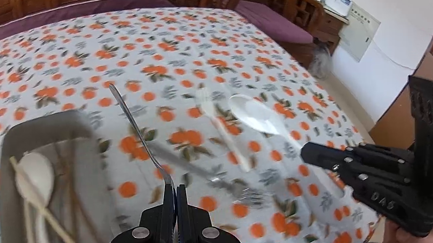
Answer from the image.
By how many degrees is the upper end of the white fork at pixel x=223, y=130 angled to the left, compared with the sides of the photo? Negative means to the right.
33
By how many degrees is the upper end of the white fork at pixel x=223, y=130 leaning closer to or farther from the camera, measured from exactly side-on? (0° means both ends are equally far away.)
Farther from the camera by 28°
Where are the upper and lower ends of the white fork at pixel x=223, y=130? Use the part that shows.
x=196, y=90 and x=248, y=171
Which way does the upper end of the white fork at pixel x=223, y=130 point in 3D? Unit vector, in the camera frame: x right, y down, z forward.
x=-0.47, y=-0.72, z=0.50
